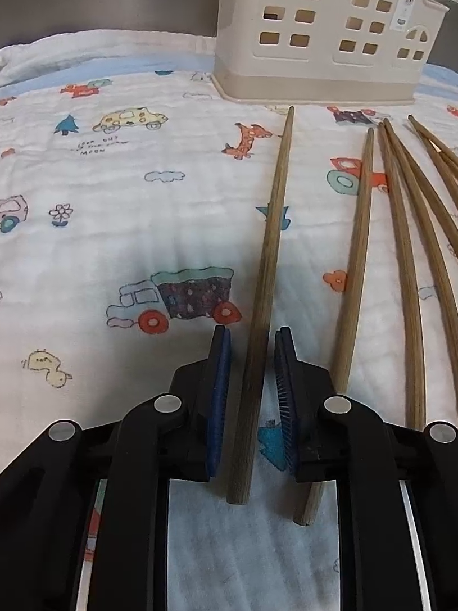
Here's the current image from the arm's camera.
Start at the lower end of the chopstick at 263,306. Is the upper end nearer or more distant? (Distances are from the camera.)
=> more distant
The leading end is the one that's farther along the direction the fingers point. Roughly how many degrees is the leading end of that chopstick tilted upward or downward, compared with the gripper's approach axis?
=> 37 degrees upward
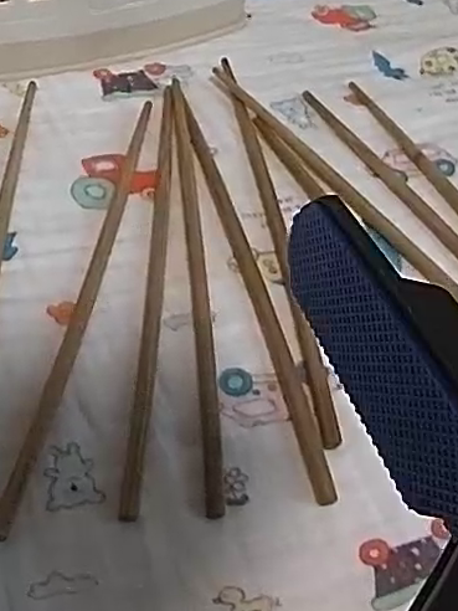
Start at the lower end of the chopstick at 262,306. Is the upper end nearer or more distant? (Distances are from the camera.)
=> more distant
